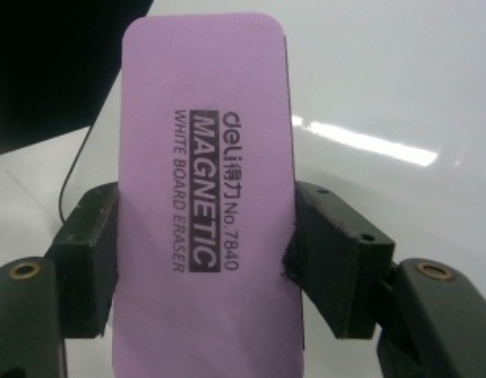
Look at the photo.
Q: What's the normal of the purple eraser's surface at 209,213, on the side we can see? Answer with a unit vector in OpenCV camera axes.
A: [0.14, -0.10, -0.99]
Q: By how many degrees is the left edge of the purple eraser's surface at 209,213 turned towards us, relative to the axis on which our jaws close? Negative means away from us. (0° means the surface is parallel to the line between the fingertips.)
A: -4
